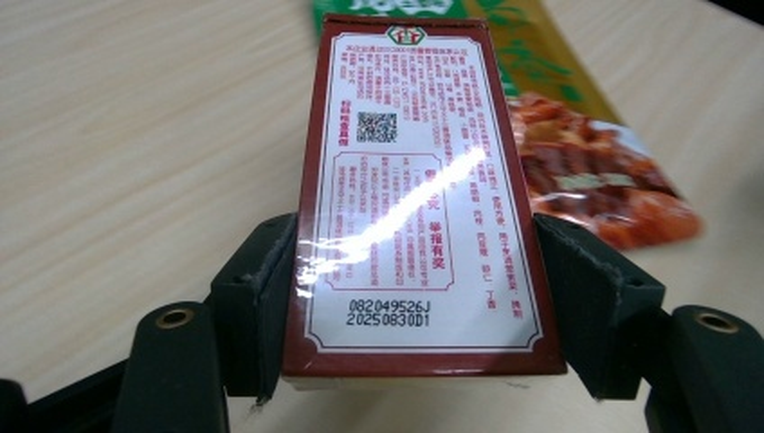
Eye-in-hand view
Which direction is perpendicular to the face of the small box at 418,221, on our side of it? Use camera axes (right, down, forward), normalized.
(0.07, -0.51, -0.86)

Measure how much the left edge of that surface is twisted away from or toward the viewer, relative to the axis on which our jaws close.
toward the viewer by 4 degrees

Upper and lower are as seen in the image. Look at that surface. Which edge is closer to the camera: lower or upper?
the lower edge

